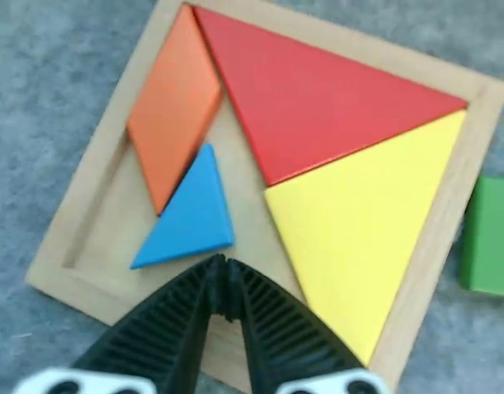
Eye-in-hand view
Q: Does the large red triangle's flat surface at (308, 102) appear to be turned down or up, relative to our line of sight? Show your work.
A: Normal (right, down, forward): (-0.07, -0.14, -0.99)
Result: up
